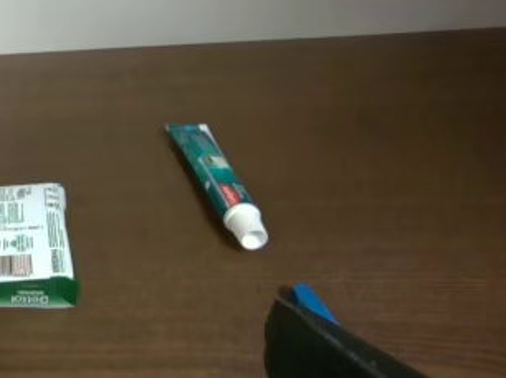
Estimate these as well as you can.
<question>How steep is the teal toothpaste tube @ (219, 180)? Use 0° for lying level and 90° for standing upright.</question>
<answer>2°</answer>
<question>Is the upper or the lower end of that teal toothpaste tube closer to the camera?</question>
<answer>the lower end</answer>
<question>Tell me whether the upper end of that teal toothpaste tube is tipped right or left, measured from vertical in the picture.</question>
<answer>left</answer>
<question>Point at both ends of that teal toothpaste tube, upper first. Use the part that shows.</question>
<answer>(180, 117) and (260, 247)</answer>
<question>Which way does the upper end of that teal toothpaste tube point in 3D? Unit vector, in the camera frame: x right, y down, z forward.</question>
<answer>(-0.35, -0.57, 0.74)</answer>
